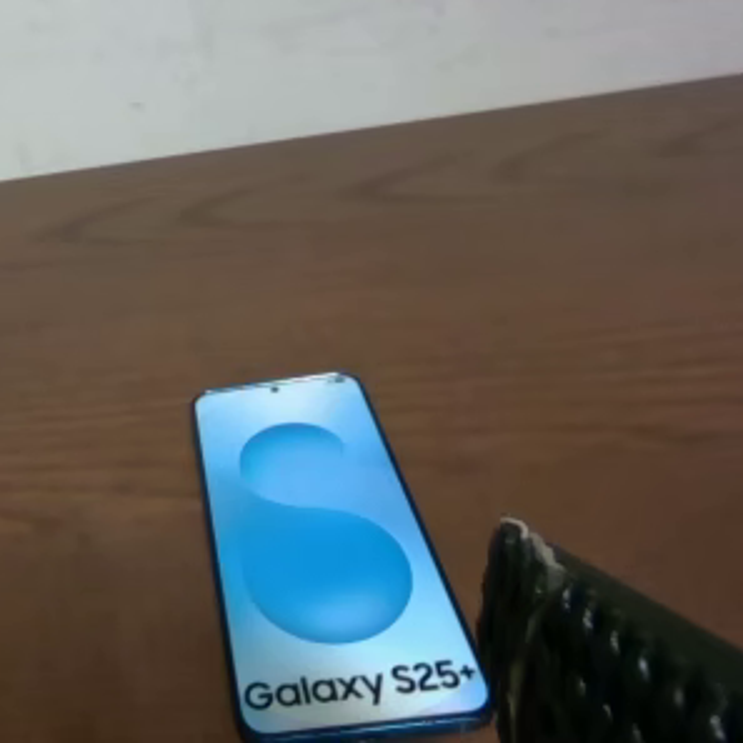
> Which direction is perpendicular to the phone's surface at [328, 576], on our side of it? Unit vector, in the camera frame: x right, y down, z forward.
[0.03, -0.77, -0.64]
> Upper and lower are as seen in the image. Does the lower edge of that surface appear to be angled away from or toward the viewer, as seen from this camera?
toward
